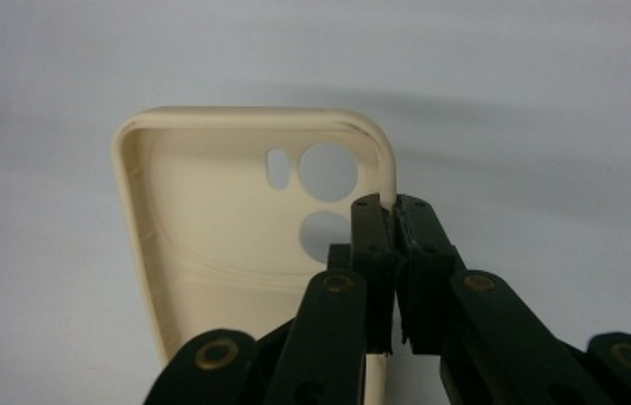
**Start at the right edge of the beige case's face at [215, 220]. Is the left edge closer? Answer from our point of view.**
No

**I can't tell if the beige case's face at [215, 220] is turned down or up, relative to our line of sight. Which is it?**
Down

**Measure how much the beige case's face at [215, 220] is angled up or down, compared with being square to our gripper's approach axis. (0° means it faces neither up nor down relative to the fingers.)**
3 deg down

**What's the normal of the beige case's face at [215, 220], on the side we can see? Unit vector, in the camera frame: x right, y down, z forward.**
[-0.15, 0.35, -0.93]

